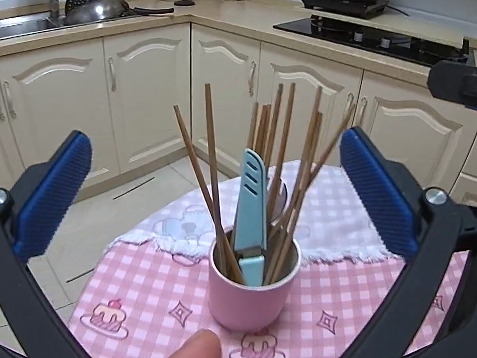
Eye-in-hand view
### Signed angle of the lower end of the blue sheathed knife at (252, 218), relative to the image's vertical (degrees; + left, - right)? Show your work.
Ends: lower (248, 287); upper (254, 148)
Result: 2

